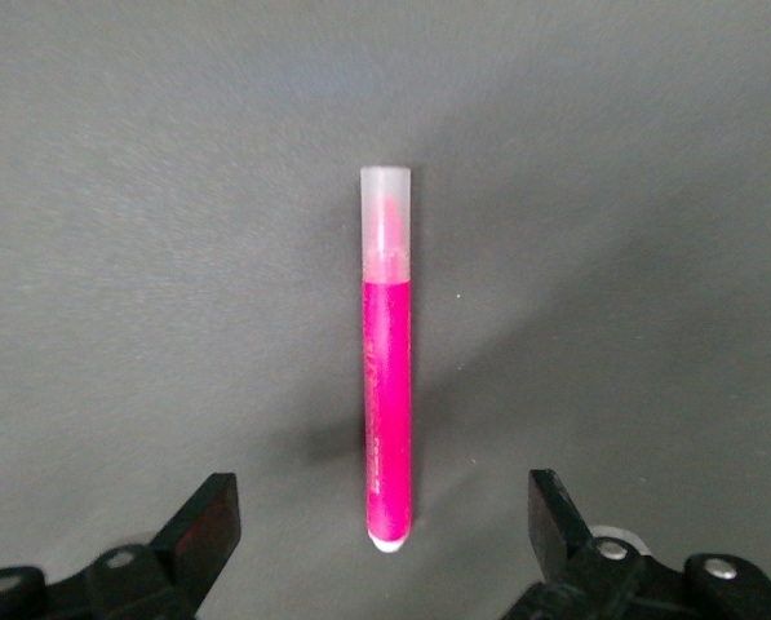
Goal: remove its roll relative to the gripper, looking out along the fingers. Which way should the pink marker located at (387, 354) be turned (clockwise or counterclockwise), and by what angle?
0 degrees.

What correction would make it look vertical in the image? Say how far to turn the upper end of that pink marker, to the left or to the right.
Turn it right by 1 degree.

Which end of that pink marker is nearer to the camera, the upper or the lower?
Upper.

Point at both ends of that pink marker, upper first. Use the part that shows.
(382, 167) and (392, 552)

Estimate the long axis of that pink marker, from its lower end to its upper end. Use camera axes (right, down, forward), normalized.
(-0.03, -0.99, -0.15)

